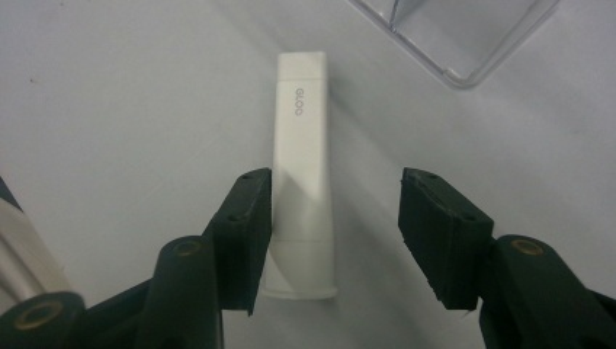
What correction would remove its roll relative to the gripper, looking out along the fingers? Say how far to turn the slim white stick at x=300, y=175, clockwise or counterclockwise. turn it 1 degree clockwise
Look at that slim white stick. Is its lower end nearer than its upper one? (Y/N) Y
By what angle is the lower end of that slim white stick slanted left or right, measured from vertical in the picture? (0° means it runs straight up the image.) 0 degrees
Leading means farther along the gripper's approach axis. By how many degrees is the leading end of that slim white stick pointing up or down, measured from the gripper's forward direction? 60 degrees up
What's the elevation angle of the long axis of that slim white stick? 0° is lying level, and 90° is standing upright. 3 degrees
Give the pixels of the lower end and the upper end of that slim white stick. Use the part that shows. x=301, y=298 and x=300, y=52
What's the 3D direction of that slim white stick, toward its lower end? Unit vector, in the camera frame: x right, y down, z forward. x=0.01, y=0.98, z=-0.21
